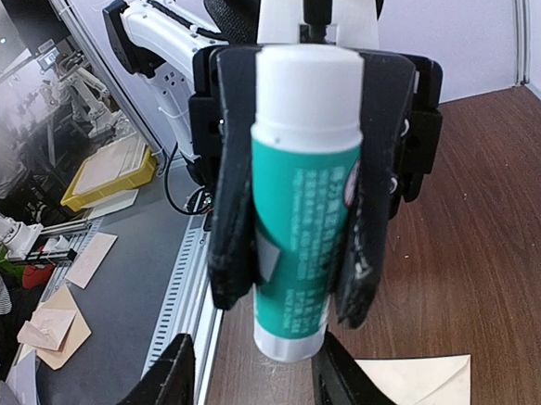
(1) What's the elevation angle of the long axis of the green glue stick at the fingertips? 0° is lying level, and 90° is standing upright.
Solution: 63°
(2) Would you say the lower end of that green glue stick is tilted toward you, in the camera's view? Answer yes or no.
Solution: No
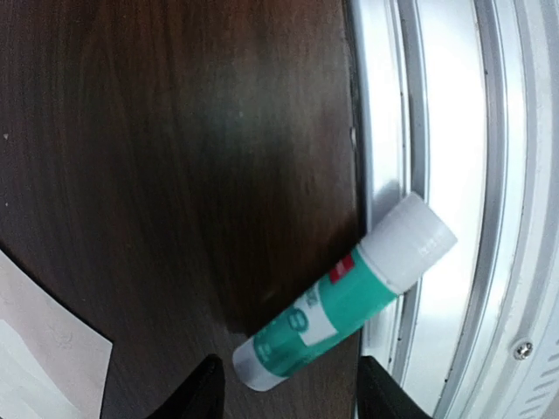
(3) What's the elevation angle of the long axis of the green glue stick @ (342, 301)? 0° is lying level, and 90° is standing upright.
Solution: 3°
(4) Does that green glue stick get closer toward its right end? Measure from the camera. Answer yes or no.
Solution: Yes
